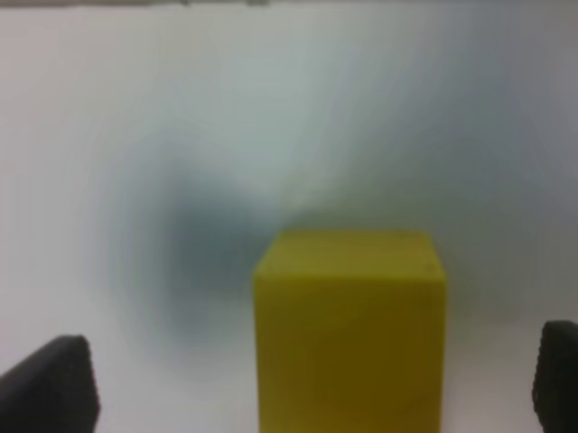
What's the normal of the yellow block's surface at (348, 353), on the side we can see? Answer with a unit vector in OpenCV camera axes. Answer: (-0.14, 0.18, -0.97)
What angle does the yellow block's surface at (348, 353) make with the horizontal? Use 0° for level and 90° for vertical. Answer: 1 degree
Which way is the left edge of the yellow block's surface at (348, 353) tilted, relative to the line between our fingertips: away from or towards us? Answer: away
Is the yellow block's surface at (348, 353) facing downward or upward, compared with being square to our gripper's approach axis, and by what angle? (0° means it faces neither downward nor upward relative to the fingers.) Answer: 12 degrees up
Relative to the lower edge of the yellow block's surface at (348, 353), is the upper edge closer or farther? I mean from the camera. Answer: closer
